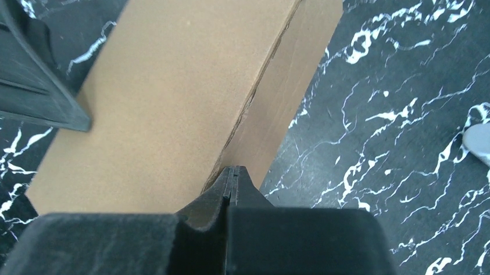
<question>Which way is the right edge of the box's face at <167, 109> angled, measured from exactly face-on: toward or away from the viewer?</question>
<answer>toward</answer>
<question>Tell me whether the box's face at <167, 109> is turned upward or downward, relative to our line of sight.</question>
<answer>up</answer>
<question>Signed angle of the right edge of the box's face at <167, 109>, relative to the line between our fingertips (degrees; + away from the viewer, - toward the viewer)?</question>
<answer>-27</answer>
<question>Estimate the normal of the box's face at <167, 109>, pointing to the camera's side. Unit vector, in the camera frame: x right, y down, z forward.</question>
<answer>(-0.45, -0.19, -0.87)</answer>
